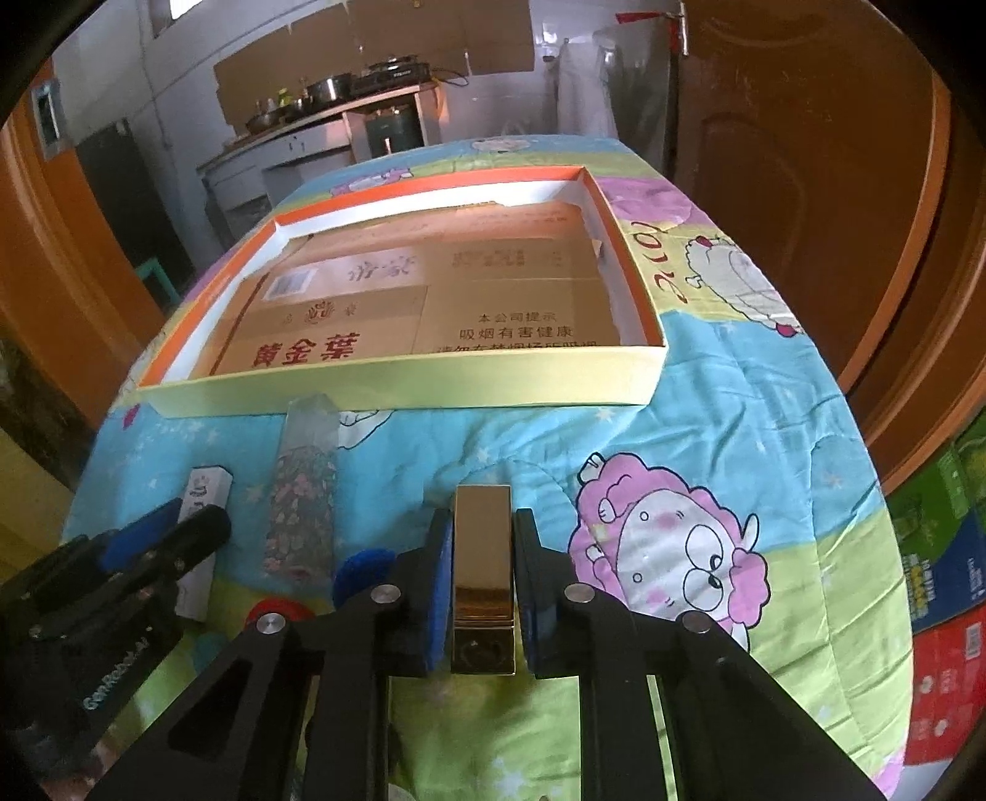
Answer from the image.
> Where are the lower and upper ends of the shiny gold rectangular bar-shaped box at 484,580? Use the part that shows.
485,675 and 483,485
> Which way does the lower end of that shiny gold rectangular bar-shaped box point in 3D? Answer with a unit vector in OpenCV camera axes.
(0.02, 0.76, -0.65)
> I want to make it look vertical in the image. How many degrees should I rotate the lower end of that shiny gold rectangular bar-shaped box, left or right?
turn it 1° left
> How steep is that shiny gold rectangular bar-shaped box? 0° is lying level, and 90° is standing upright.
1°
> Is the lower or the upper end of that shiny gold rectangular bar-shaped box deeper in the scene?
the upper end
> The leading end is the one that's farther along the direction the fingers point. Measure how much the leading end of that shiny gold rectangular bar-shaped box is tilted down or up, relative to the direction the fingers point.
37° up
